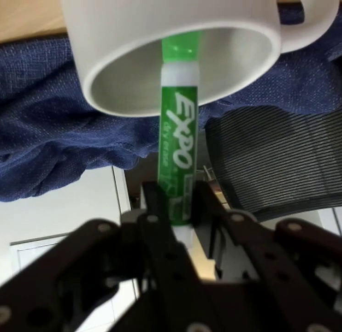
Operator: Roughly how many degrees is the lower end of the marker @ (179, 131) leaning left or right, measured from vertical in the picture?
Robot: 1 deg left
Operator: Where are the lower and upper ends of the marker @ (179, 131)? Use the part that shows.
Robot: (177, 225) and (181, 32)
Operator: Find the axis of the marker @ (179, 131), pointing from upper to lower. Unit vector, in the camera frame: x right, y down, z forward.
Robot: x=-0.01, y=0.99, z=0.13
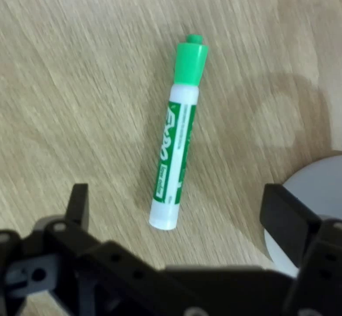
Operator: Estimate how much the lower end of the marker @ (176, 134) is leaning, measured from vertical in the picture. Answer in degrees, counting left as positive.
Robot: 10
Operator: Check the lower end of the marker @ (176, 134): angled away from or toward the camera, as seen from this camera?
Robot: away
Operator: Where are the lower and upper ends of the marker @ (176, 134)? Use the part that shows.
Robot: (160, 229) and (194, 34)
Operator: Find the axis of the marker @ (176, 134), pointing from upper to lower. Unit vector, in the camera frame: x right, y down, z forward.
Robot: x=-0.16, y=0.97, z=0.20
